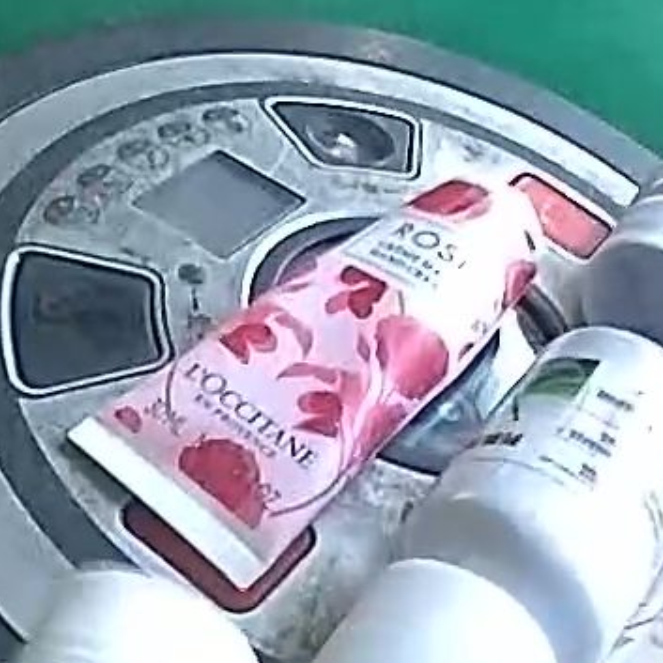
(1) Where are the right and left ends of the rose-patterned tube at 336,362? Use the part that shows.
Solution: 525,198 and 145,528
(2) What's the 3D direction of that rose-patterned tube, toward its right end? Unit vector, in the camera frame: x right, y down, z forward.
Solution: x=0.64, y=-0.54, z=0.54
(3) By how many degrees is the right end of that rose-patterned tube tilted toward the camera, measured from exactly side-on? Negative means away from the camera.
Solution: -34
